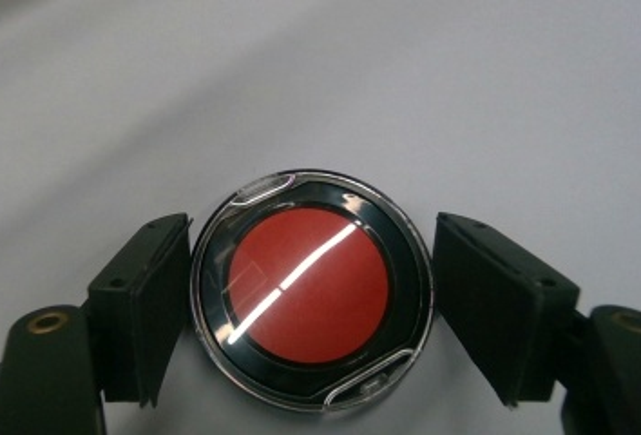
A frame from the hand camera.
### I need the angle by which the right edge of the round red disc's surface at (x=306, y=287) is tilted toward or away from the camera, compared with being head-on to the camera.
6° away.

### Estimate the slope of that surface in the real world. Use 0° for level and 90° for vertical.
1°.

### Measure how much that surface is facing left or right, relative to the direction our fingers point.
1° right.

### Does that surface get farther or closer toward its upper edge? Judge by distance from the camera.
Farther.

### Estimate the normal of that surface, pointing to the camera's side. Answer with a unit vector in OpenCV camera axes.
x=0.12, y=-0.41, z=-0.90

